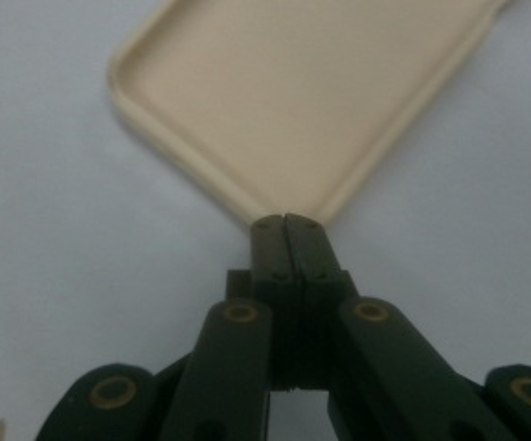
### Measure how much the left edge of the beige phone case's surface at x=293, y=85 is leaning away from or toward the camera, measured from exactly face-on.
toward by 4 degrees

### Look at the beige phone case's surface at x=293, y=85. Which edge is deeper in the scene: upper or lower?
upper

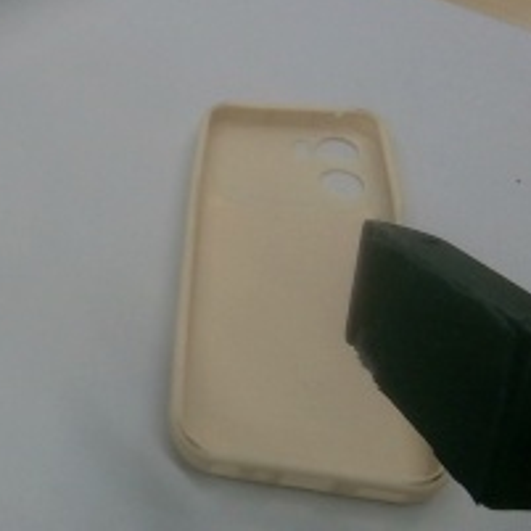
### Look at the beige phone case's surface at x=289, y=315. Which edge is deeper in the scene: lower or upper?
upper

